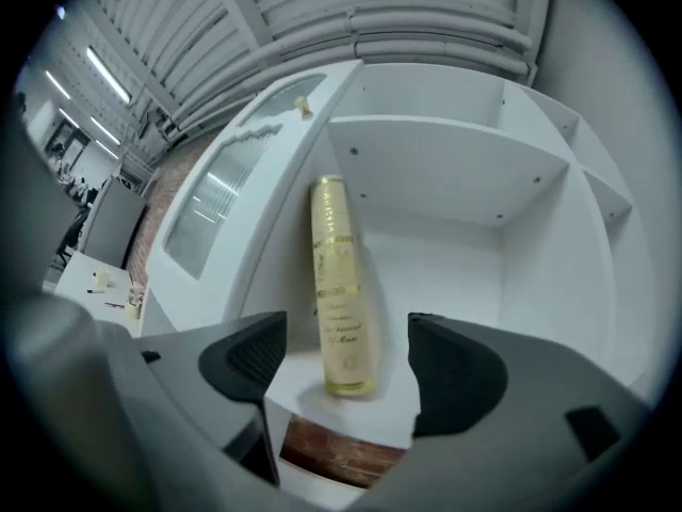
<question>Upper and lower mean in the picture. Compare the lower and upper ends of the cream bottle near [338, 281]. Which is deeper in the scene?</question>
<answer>Upper.</answer>
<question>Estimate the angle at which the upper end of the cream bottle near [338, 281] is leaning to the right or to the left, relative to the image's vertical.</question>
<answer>Left by 7°.</answer>
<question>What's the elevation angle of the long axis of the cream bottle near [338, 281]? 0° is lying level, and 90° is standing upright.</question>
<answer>68°.</answer>
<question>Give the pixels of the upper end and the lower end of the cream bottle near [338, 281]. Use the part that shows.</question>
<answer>[327, 176] and [352, 395]</answer>
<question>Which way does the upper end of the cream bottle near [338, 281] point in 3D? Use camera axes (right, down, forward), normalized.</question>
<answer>[-0.12, -0.95, 0.28]</answer>
